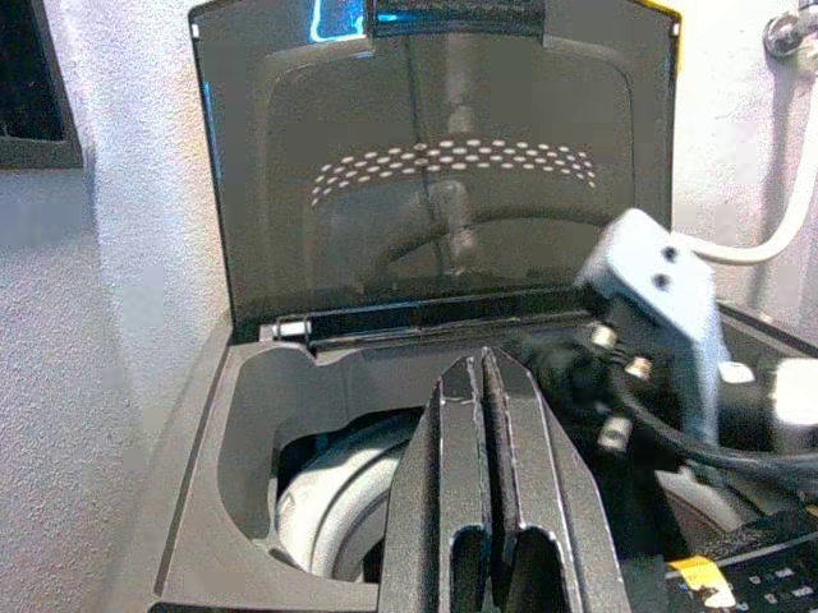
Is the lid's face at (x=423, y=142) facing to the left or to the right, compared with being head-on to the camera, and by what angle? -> To the right by 14°
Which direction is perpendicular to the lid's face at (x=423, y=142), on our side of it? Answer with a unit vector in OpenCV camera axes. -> [0.22, 0.30, -0.93]
